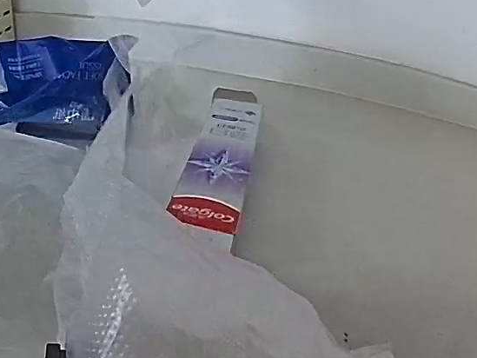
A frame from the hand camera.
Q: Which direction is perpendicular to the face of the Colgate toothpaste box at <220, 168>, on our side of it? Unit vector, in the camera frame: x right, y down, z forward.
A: [0.15, -0.85, -0.50]
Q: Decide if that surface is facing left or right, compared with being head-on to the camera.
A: Right
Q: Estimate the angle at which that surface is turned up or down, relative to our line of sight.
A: 60 degrees up
